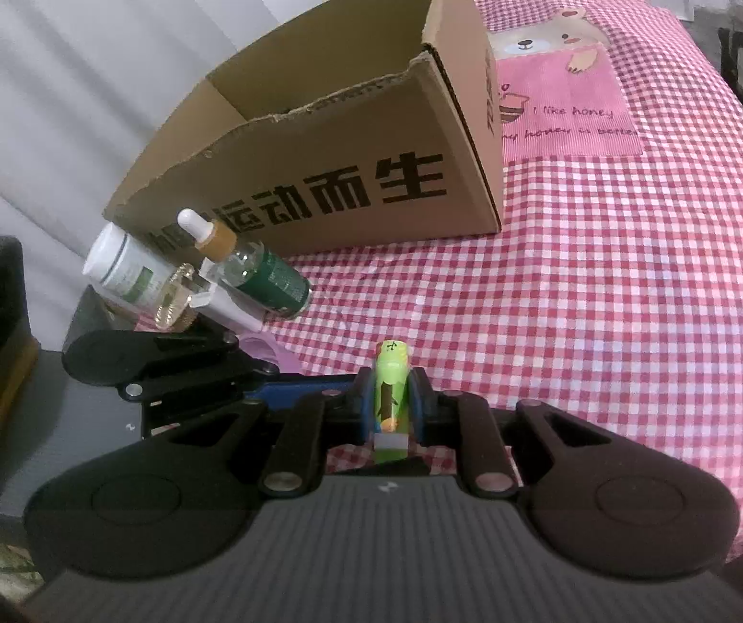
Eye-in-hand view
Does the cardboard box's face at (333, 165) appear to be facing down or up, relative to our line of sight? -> Down
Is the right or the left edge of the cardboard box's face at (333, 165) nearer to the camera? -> Right
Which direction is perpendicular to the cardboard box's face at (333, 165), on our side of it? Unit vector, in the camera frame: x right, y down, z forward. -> [-0.17, 0.93, -0.31]
